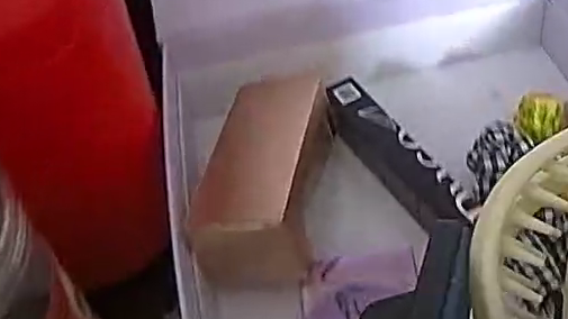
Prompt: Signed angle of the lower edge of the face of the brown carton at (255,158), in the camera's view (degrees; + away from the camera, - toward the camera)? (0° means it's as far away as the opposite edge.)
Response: -51

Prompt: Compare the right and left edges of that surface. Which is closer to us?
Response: The right edge.

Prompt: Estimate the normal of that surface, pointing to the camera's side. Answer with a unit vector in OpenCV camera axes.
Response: (-0.25, -0.74, -0.62)

